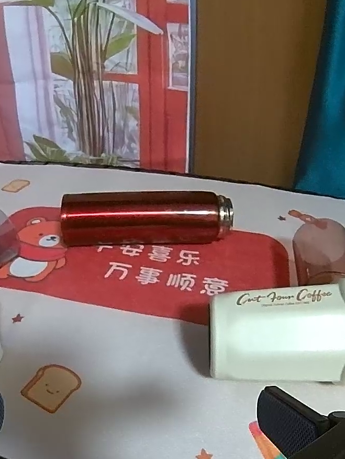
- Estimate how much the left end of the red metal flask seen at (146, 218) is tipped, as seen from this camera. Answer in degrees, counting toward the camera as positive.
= 1
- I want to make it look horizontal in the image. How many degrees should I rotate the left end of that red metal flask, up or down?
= turn it 2 degrees up
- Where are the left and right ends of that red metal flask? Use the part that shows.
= (60, 222) and (232, 217)
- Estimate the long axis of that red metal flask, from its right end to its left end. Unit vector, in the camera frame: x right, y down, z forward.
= [-1.00, 0.03, -0.08]
